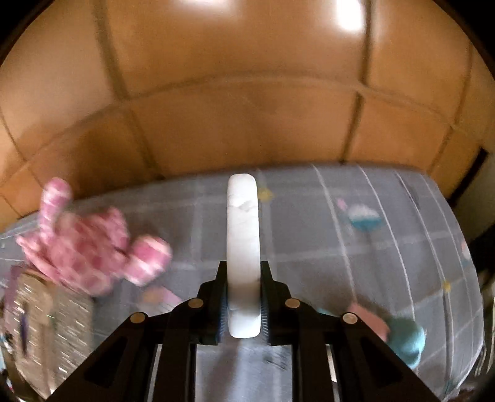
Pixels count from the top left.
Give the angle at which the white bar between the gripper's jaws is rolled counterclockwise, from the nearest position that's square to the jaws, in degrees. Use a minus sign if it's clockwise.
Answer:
0
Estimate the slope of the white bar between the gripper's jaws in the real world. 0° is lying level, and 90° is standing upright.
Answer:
15°
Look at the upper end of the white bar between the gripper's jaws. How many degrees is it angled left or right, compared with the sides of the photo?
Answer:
0°
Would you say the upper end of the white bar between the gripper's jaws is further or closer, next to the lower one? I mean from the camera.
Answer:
Further
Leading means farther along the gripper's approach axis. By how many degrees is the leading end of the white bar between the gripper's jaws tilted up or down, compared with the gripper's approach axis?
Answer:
55° up
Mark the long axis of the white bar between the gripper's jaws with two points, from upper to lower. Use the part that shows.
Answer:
(243, 173) and (243, 338)
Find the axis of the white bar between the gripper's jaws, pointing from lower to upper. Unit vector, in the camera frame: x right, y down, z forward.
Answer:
(-0.01, -0.91, 0.41)
